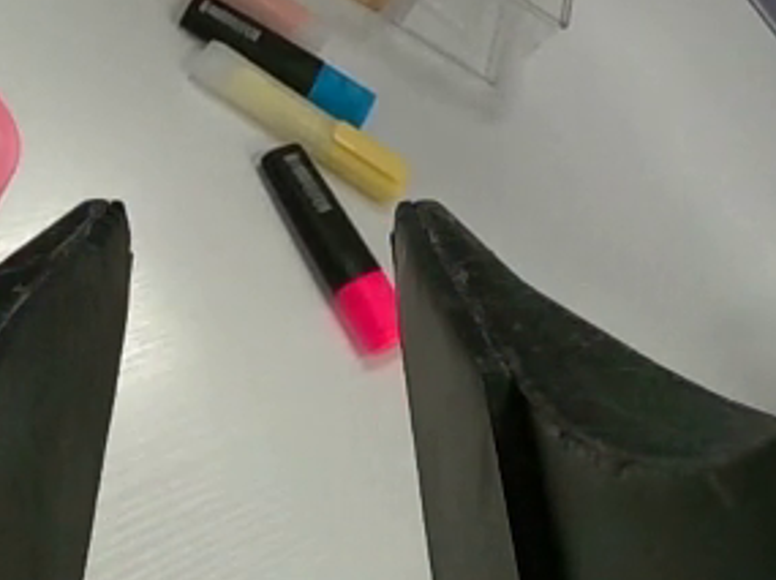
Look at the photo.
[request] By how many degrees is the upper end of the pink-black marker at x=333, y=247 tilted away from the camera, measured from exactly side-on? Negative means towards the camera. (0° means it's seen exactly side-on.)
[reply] 11
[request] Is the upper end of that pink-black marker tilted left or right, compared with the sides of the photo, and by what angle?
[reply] 31 degrees left
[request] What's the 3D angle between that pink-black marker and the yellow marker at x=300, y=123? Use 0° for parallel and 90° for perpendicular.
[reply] 33 degrees
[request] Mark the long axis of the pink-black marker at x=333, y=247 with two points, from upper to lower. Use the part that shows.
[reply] x=274, y=149 and x=394, y=347
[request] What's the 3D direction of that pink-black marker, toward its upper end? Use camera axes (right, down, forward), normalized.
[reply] [-0.52, -0.84, 0.13]
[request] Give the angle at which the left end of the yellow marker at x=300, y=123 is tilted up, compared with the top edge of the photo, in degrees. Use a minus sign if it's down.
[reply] 33
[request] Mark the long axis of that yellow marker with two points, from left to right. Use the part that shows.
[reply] x=196, y=55 and x=405, y=190
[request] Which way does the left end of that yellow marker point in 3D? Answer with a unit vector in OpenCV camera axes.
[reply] [-0.83, -0.52, -0.21]
